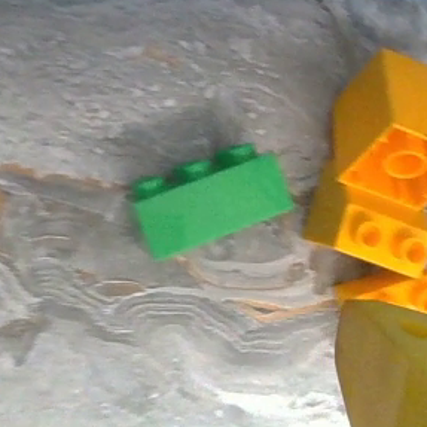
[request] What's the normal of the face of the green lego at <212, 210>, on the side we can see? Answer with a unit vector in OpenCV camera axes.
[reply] (0.25, 0.07, -0.97)
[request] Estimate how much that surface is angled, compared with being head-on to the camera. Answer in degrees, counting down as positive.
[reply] 4
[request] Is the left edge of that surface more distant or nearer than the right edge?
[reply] Nearer
